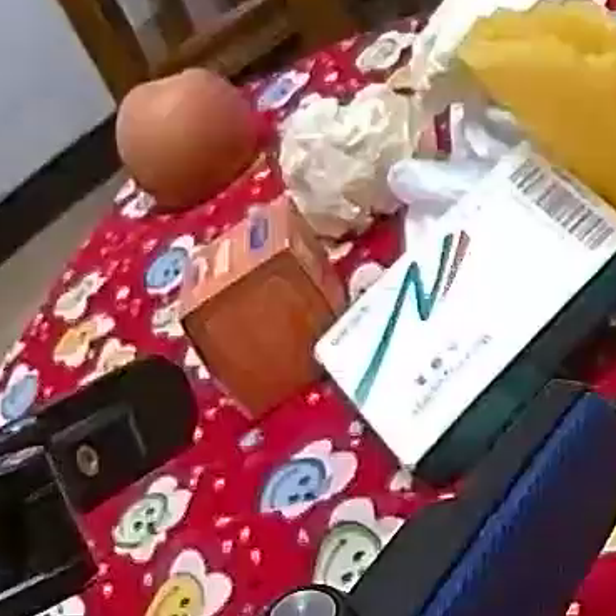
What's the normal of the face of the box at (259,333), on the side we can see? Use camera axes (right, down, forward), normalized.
(0.06, 0.43, -0.90)
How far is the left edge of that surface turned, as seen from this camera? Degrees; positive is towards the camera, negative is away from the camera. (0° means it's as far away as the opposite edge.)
1
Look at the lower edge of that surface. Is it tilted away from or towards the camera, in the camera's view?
away from the camera
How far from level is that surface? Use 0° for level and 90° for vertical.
87 degrees
